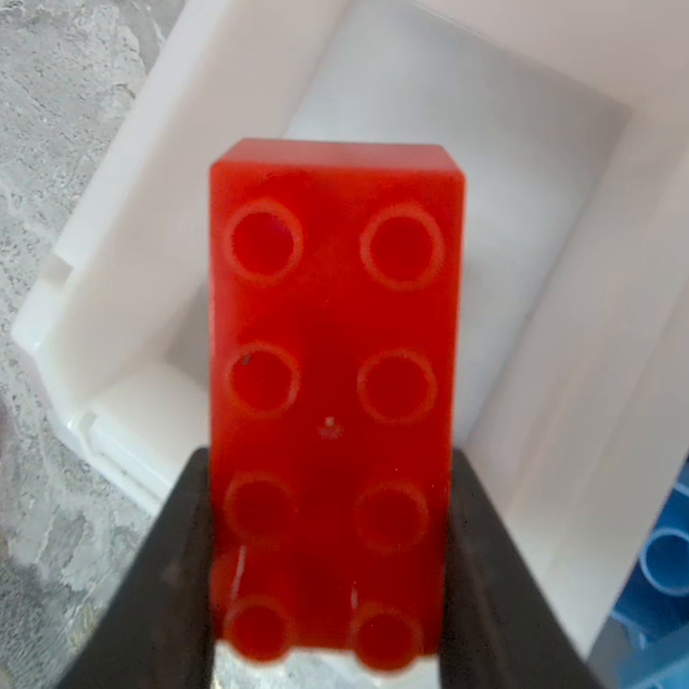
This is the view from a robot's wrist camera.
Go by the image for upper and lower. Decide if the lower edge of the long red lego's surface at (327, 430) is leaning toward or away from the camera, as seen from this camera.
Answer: Away
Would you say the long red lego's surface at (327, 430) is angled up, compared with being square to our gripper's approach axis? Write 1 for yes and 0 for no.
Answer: 1
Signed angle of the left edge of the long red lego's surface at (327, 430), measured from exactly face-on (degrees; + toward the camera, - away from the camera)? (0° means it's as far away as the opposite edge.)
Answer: -3
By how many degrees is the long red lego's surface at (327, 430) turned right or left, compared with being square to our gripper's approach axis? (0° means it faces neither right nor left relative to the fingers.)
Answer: Left by 4 degrees
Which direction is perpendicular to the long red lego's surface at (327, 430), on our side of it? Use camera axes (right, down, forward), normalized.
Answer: x=-0.02, y=0.39, z=-0.92
